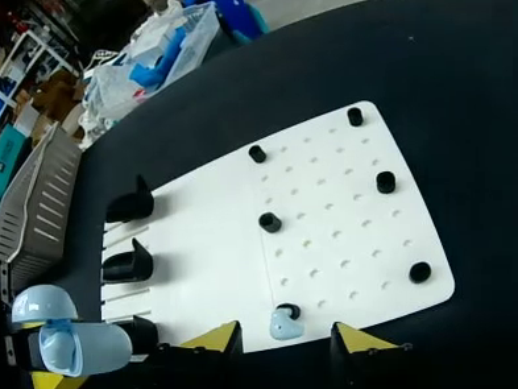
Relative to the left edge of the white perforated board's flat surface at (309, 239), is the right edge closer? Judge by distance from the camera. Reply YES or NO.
YES

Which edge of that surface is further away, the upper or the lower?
The upper edge.

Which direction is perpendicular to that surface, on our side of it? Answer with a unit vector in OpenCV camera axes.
x=-0.43, y=-0.42, z=-0.80

